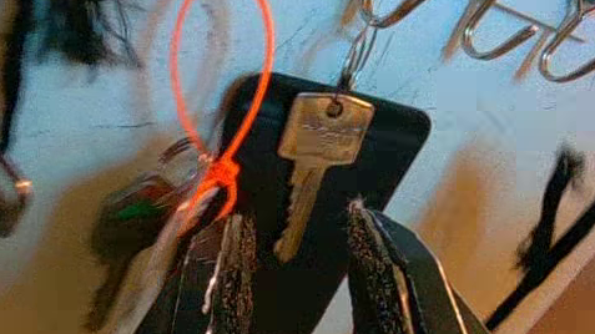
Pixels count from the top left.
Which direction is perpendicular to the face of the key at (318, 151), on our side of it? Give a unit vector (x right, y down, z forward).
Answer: (0.44, 0.50, -0.75)
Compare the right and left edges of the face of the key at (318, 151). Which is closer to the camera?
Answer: Left
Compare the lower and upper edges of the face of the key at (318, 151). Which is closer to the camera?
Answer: Upper
